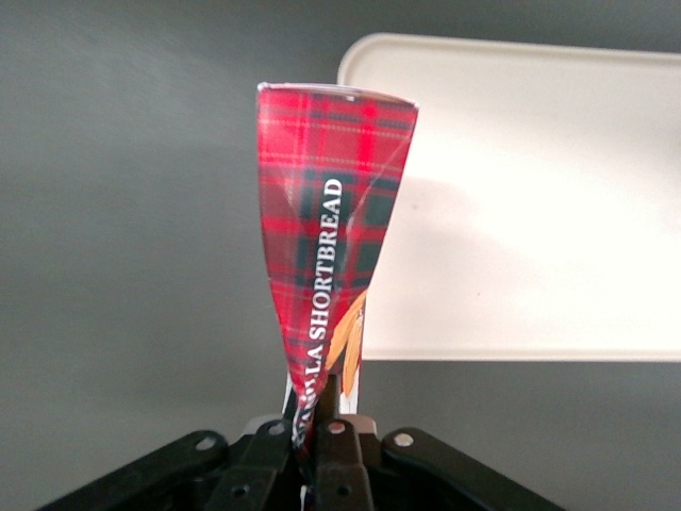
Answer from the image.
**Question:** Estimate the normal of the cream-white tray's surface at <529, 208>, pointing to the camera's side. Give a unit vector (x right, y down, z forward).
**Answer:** x=0.07, y=0.21, z=-0.98

